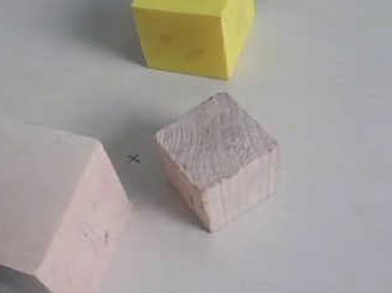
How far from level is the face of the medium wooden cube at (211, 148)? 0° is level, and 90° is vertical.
0°.
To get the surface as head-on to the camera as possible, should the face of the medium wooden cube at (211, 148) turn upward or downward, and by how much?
Turn it 33° downward.
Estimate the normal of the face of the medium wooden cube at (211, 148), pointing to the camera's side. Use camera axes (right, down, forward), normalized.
x=-0.13, y=-0.54, z=-0.83
